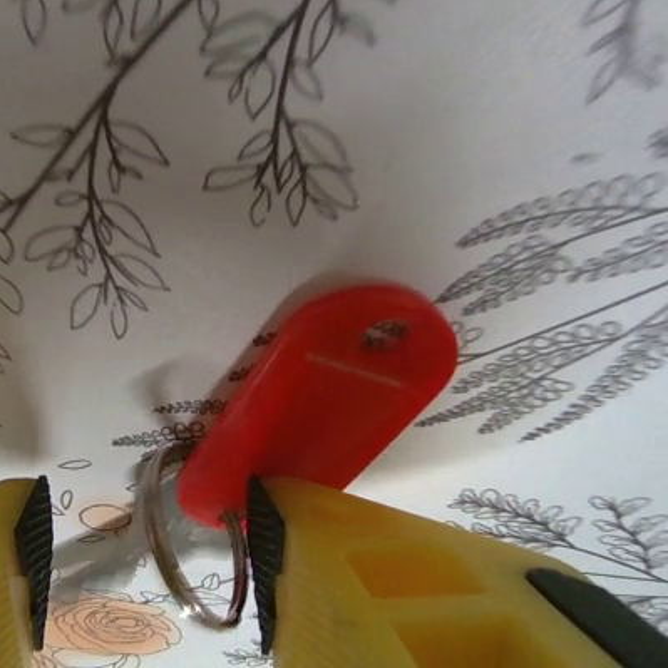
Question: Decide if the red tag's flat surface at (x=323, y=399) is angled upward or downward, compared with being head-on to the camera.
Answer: down

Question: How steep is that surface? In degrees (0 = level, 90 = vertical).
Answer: 4°

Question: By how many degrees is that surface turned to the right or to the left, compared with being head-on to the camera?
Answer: 8° right

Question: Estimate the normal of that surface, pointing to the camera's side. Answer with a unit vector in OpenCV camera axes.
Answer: (0.12, 0.64, -0.76)

